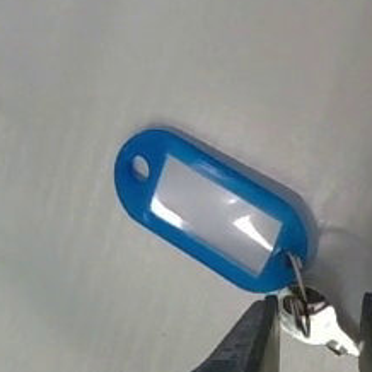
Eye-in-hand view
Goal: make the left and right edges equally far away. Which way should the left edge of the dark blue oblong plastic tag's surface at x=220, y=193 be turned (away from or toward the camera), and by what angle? turn it 31 degrees toward the camera
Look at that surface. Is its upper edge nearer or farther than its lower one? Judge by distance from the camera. nearer
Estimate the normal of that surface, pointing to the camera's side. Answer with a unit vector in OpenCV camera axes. [-0.53, 0.26, -0.81]
